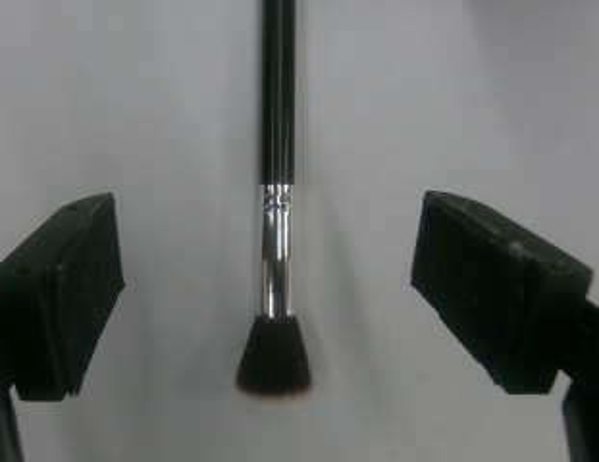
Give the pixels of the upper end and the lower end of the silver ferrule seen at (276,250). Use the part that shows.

(278,185) and (274,316)

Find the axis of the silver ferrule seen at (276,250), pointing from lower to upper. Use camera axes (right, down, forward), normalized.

[0.02, -1.00, 0.09]

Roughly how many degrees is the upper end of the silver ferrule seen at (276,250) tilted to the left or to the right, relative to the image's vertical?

right by 1°

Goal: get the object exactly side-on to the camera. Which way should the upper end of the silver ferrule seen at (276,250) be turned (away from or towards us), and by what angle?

turn it towards us by 2°

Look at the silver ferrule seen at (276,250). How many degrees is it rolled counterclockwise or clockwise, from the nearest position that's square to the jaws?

CW by 2°

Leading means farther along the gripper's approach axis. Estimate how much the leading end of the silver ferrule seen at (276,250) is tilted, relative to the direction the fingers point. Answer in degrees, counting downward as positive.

-67

